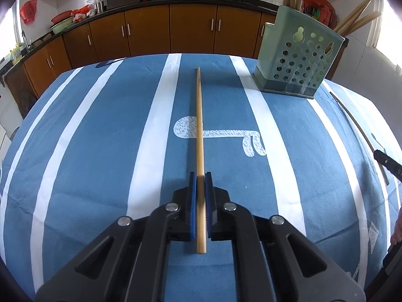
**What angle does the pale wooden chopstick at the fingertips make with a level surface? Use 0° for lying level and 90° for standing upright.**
3 degrees

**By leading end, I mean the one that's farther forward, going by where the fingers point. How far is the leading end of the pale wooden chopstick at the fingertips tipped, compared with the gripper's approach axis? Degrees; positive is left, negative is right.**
1

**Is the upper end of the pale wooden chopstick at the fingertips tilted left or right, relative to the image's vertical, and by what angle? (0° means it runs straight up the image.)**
1 degree left

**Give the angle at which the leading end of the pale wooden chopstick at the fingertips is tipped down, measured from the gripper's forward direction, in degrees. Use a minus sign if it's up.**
-35

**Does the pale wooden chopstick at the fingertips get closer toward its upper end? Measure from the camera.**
no

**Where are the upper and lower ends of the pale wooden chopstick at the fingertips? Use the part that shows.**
198,67 and 202,253

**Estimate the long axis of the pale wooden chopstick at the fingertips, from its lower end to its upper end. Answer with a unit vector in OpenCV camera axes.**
x=-0.02, y=-0.81, z=0.58

